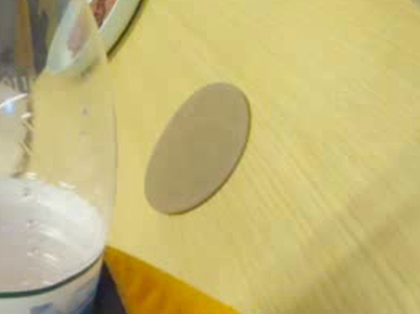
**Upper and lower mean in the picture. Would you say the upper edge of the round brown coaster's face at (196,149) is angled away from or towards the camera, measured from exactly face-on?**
away

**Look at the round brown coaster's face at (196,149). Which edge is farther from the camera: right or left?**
left

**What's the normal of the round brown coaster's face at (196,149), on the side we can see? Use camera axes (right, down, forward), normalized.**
(-0.69, -0.37, -0.62)

